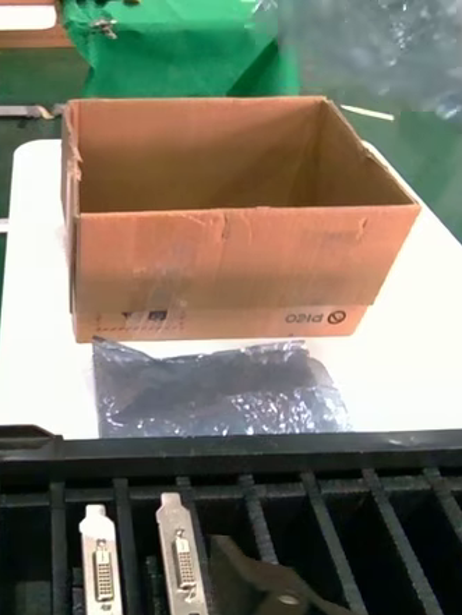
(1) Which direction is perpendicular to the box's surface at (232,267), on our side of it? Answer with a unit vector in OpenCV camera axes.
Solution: (0.24, 0.70, -0.68)
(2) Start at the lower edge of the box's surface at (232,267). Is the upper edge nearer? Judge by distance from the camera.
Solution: Yes
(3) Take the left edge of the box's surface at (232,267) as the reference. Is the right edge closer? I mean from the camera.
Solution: No
